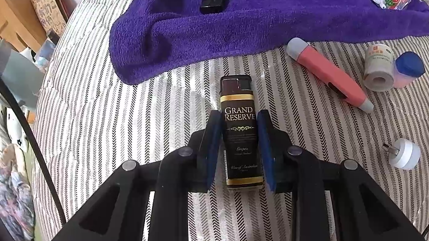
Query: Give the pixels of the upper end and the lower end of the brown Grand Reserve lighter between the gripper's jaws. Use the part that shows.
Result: (234, 74) and (245, 187)
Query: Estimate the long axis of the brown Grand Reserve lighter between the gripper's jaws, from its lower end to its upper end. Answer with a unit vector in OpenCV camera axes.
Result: x=-0.04, y=-0.97, z=0.23
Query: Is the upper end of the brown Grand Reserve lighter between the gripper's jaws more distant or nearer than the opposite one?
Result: more distant
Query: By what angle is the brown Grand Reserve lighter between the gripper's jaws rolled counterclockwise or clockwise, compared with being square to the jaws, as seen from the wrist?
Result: 7 deg counterclockwise
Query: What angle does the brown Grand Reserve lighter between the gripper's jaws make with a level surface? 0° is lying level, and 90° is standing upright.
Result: 1 deg
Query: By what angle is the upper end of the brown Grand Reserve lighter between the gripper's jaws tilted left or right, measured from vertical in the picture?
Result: 6 deg left
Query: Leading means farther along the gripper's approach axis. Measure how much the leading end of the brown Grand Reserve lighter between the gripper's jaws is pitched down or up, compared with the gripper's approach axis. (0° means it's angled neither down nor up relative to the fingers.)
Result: 46 deg up
